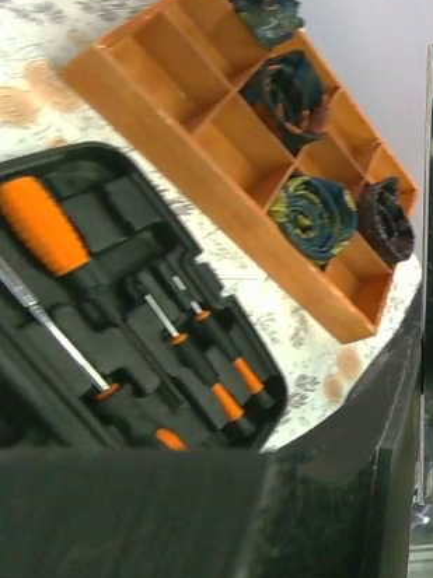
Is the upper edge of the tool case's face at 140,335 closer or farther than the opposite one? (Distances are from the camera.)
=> farther
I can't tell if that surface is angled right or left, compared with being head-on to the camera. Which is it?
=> right
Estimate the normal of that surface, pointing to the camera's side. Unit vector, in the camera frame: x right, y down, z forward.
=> [0.60, -0.30, -0.74]
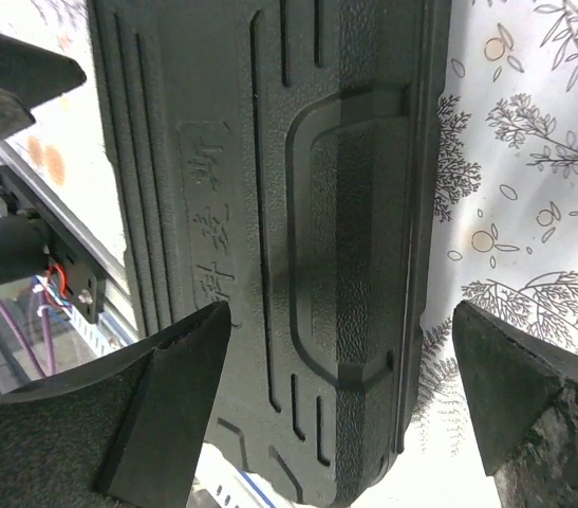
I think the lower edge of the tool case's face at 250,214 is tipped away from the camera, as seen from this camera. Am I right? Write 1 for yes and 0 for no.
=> 1
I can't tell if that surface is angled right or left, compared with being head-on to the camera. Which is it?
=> left
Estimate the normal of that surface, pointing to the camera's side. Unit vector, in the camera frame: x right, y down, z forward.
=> [-0.68, 0.25, -0.69]
